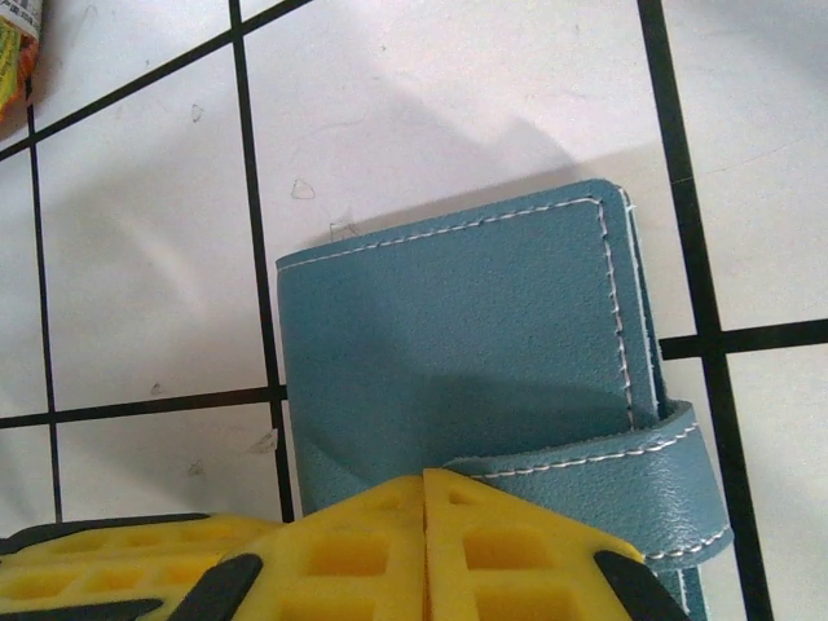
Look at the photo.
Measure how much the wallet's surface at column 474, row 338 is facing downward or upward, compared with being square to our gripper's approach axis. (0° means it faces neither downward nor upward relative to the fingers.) Up by 28°.
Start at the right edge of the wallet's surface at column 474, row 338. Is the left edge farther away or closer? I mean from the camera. Farther away.
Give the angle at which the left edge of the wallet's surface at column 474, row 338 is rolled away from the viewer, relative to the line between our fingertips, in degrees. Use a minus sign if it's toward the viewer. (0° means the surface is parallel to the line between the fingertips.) 25
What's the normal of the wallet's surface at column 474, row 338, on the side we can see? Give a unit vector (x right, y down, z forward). x=-0.43, y=-0.03, z=-0.90
